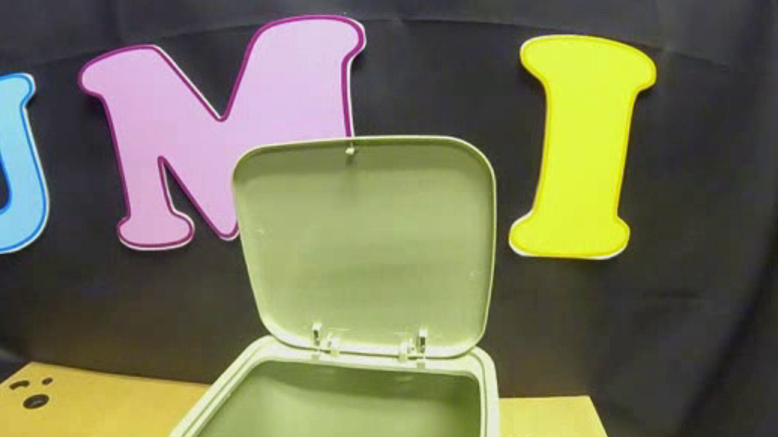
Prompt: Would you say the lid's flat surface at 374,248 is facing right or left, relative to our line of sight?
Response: left

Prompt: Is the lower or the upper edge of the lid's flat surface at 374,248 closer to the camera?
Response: the upper edge

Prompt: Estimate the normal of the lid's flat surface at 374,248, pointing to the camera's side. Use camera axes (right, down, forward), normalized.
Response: (-0.17, 0.37, -0.91)

